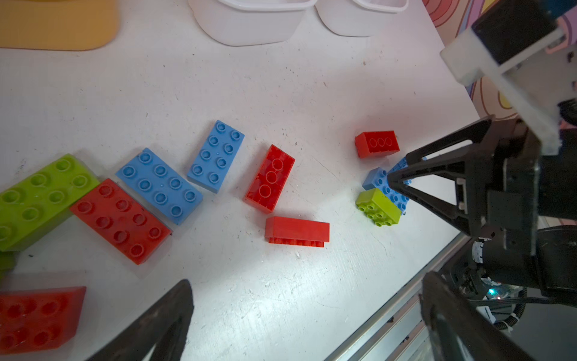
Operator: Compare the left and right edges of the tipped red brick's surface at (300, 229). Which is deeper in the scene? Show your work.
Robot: Normal (right, down, forward): (0.38, -0.25, -0.89)
Result: the right edge
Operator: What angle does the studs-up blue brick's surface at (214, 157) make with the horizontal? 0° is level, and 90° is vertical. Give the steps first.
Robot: Normal (right, down, forward): (0.42, -0.24, -0.88)
Up: (0.38, -0.24, -0.89)
Result: 3 degrees
